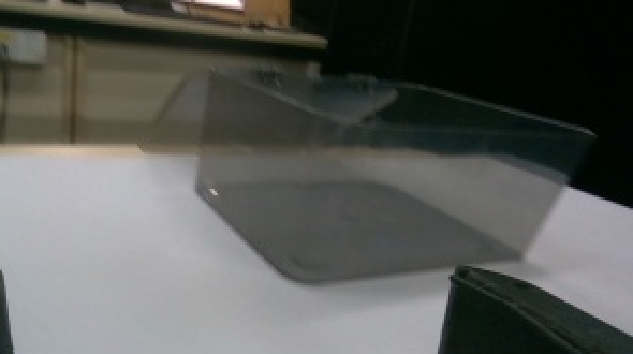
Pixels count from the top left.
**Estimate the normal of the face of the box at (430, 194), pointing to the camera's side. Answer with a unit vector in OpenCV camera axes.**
x=0.58, y=0.38, z=-0.72

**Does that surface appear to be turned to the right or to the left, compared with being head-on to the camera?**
Right

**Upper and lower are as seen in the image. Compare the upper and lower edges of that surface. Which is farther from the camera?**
Lower

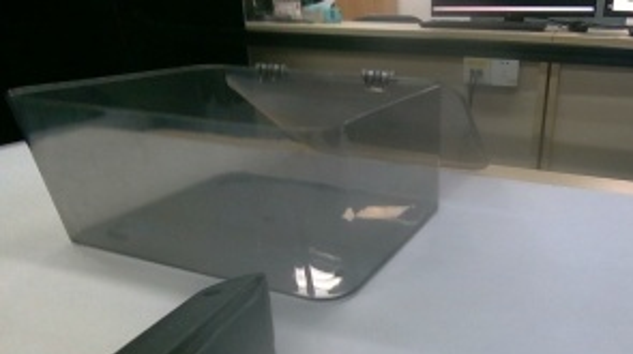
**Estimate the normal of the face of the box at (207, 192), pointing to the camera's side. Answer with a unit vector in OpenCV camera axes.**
x=-0.54, y=0.33, z=-0.77

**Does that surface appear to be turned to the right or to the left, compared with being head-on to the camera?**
Left

